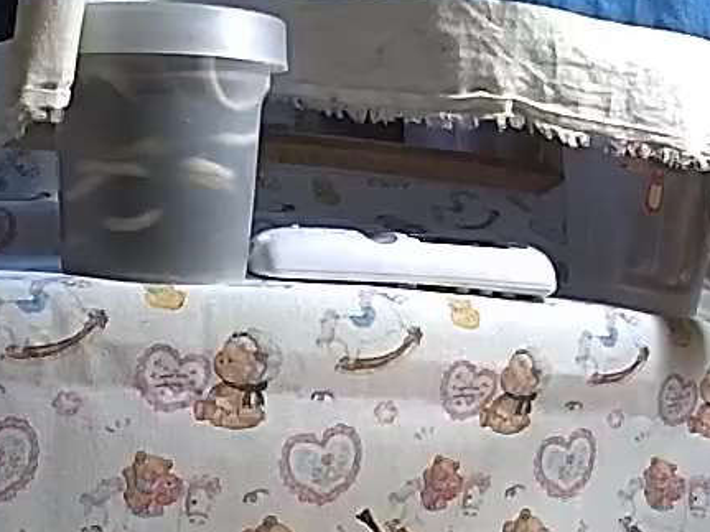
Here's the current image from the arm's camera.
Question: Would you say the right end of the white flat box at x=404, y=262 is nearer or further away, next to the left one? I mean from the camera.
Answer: further away

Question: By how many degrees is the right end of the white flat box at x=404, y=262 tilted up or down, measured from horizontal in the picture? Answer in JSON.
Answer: {"direction": "down", "degrees": 5}

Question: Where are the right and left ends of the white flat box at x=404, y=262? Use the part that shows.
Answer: x=556, y=278 and x=251, y=251

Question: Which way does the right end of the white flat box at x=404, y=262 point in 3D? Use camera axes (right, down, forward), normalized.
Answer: x=0.96, y=0.05, z=0.28

